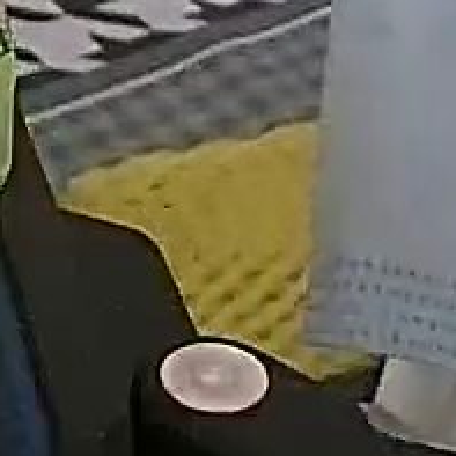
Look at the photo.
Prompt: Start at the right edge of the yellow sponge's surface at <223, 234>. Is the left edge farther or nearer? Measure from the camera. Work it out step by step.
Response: Normal (right, down, forward): x=0.25, y=-0.68, z=-0.69
Result: nearer

